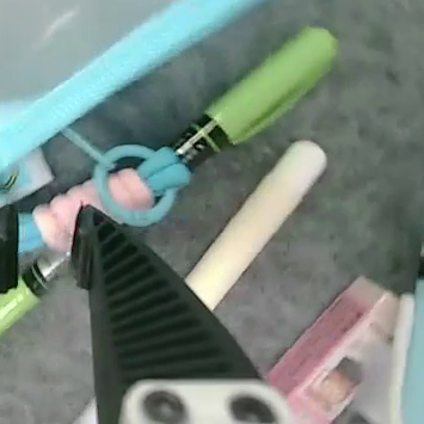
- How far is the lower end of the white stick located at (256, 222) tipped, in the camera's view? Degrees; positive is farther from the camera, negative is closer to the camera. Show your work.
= Ends: lower (196, 296); upper (318, 146)
Axis, upper to lower (right, down, forward): [-0.62, 0.79, -0.02]
Result: -3
